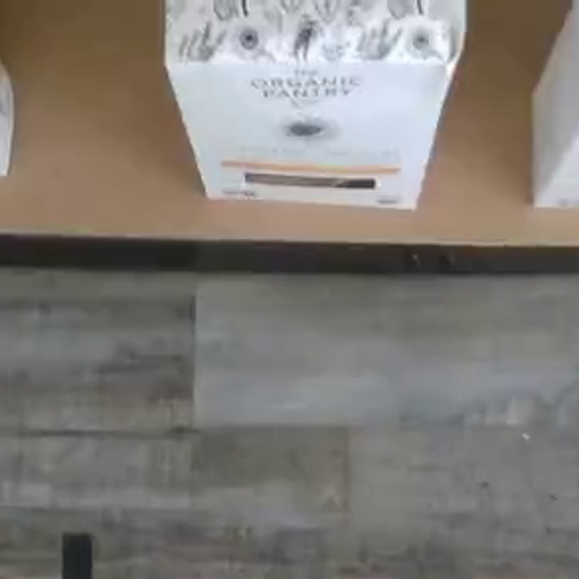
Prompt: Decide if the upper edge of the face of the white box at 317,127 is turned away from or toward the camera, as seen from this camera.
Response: toward the camera

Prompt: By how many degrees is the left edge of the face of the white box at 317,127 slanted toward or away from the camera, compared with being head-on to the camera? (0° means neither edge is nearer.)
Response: away from the camera by 4°

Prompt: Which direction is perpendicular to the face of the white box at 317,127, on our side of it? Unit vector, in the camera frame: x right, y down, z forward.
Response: [-0.03, 0.97, -0.25]

